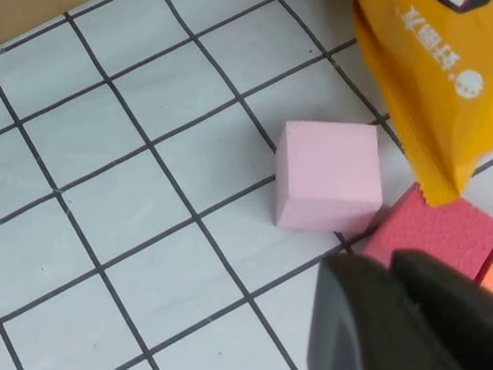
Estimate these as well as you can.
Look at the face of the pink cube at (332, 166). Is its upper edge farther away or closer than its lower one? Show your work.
Normal (right, down, forward): [0.15, -0.38, -0.91]
Result: farther away
